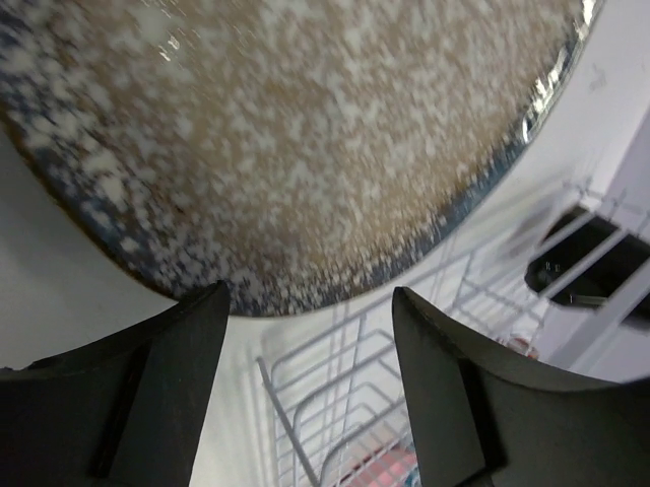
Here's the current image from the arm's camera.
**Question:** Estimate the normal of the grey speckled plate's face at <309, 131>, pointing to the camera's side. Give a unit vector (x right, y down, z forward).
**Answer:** (0.61, 0.52, -0.60)

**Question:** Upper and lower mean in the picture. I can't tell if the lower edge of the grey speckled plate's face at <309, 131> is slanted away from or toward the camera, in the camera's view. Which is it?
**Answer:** Away.

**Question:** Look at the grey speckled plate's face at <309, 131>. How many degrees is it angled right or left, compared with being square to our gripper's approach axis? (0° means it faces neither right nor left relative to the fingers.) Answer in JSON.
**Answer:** {"direction": "right", "degrees": 38}

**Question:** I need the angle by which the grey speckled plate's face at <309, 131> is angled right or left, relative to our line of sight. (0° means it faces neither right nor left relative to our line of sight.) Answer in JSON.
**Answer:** {"direction": "right", "degrees": 38}

